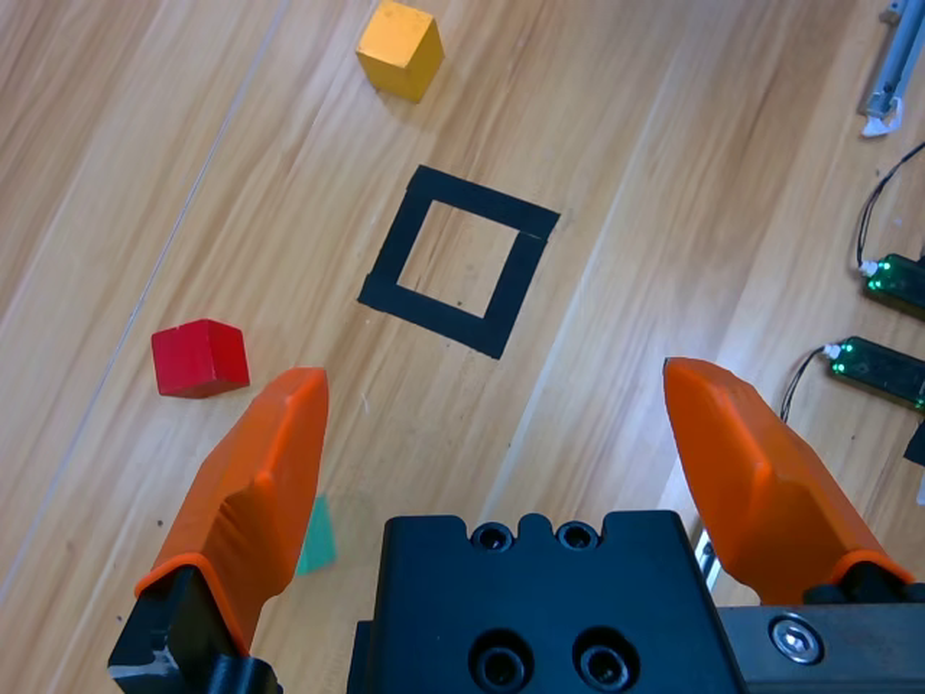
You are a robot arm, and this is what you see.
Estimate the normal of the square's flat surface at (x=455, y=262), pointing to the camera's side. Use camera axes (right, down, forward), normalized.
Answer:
[-0.17, -0.16, -0.97]
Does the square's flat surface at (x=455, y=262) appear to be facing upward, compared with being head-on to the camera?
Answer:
yes
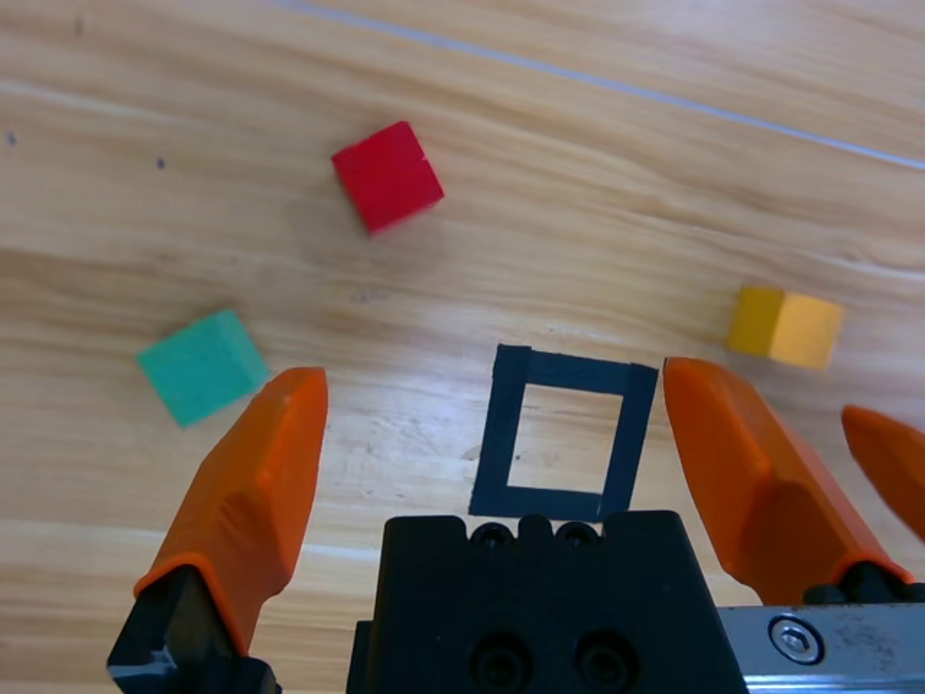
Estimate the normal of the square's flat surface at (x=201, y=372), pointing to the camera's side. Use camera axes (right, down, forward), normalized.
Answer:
[0.17, 0.10, -0.98]
